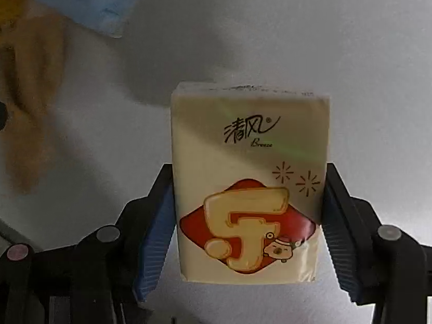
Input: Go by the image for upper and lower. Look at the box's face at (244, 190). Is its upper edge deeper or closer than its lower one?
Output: closer
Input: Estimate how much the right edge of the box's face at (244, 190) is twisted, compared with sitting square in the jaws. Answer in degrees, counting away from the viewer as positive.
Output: -1
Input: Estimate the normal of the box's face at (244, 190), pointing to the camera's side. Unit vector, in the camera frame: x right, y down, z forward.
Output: (-0.11, 0.26, -0.96)
